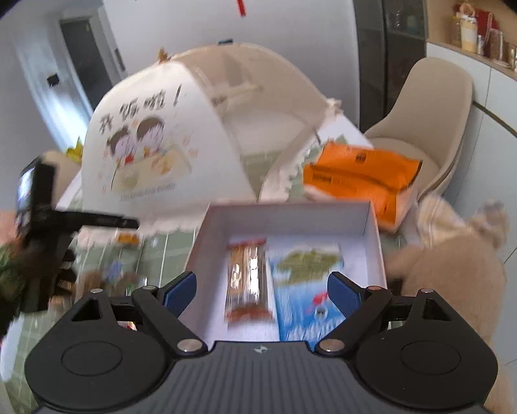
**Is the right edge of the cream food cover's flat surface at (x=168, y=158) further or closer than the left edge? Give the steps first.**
Normal (right, down, forward): (-0.09, 0.16, -0.98)
Result: Closer

